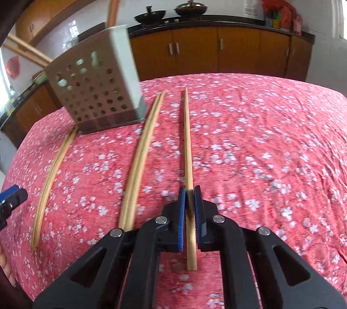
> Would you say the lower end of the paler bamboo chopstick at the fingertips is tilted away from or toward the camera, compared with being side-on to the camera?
Toward the camera
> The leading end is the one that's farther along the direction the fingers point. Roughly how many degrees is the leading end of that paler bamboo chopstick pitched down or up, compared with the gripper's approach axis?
Up by 36°
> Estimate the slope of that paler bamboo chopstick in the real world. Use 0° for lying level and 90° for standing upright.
0°
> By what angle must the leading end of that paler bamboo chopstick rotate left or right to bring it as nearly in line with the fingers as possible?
Turn it right by 3°
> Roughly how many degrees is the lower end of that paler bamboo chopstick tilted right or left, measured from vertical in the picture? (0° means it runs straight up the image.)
Right by 2°
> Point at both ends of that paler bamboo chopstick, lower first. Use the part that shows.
(x=192, y=270) and (x=185, y=87)
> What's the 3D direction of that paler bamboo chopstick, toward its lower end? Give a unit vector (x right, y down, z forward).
x=-0.03, y=0.78, z=-0.63
